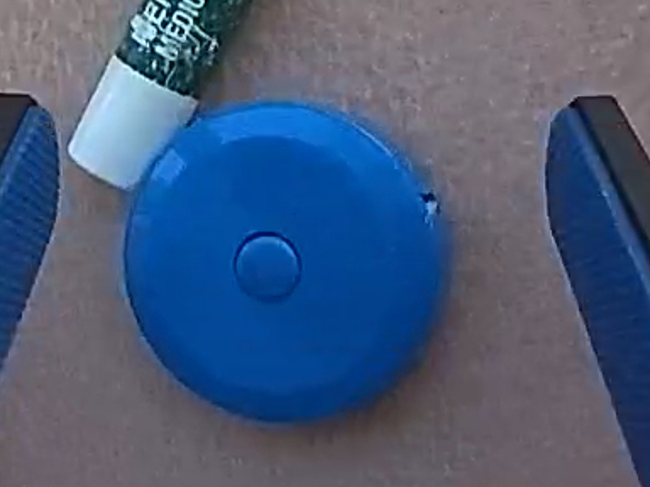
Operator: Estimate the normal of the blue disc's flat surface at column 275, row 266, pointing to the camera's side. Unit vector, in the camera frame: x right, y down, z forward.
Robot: x=-0.21, y=0.18, z=-0.96
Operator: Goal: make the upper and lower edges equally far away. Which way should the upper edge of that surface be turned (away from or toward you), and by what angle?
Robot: Turn it away from me by 12°.
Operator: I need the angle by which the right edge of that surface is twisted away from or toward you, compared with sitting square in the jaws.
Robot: Toward by 14°.
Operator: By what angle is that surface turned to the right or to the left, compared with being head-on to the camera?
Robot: Left by 15°.
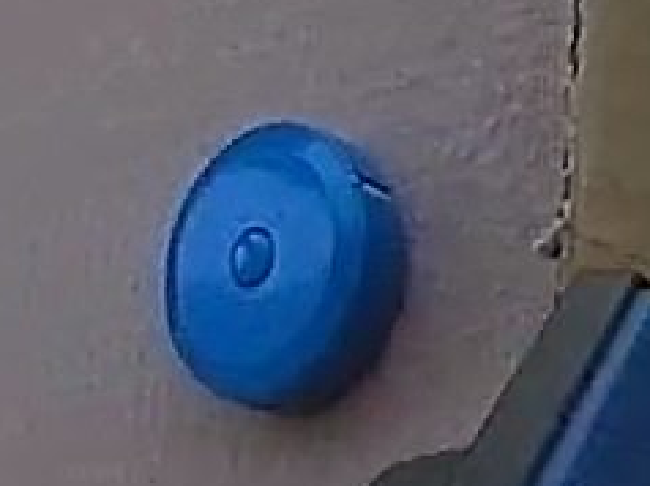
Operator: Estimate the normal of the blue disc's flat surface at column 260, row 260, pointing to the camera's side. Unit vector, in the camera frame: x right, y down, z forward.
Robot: x=-0.65, y=-0.27, z=-0.71
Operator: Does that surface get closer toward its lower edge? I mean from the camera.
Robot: Yes.
